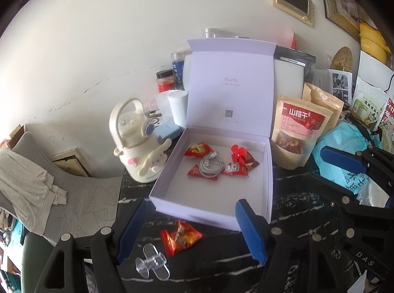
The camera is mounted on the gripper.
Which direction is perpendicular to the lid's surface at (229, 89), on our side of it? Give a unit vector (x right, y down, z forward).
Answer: [-0.28, 0.14, -0.95]
